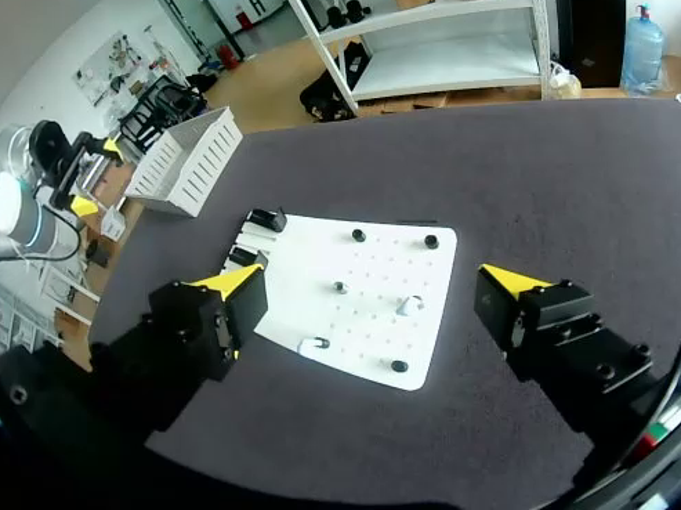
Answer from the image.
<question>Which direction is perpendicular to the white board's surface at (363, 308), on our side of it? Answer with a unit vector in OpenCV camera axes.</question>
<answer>x=-0.45, y=-0.40, z=-0.80</answer>
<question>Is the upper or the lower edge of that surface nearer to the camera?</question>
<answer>lower</answer>
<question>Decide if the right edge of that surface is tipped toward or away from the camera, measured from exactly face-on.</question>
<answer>toward</answer>
